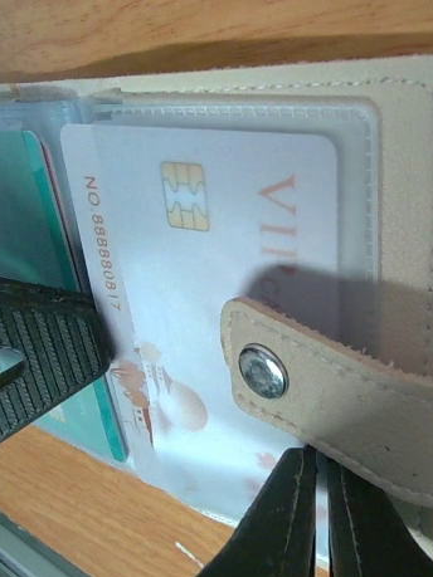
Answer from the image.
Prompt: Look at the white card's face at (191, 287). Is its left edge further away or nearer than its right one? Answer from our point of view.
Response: Further away

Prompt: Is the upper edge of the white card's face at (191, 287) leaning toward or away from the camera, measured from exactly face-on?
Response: Toward

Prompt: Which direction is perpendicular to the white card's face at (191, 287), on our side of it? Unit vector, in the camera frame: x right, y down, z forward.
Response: [-0.63, 0.35, -0.69]

